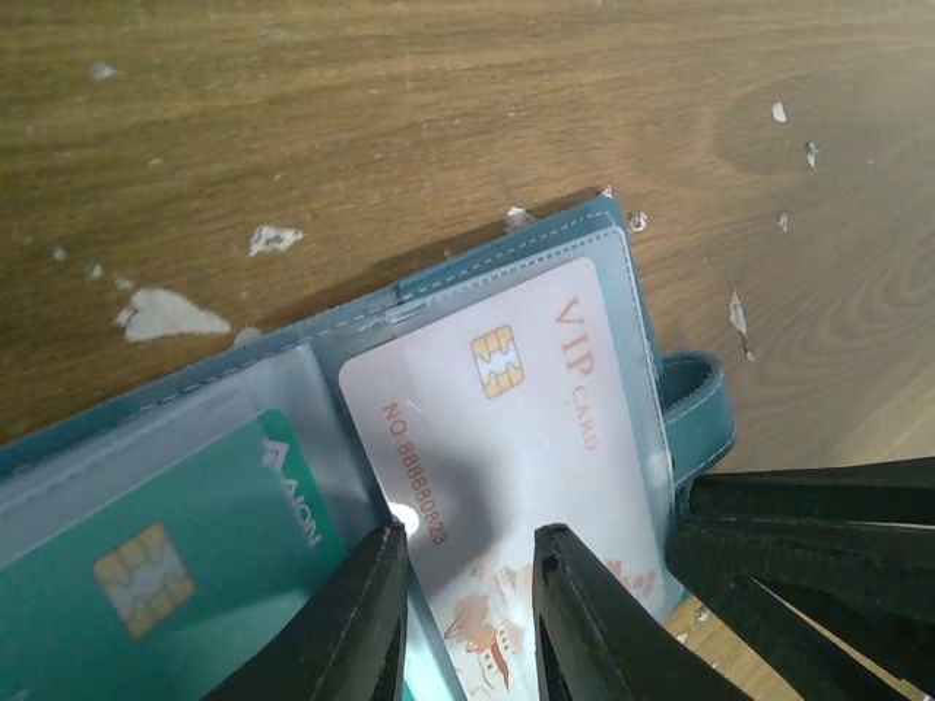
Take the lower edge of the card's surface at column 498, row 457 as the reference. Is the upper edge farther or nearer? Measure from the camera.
Nearer.
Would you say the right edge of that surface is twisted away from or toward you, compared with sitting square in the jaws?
Away.
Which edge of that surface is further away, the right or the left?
Right.
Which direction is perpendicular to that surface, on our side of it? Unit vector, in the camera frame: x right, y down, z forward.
[0.54, 0.07, -0.84]
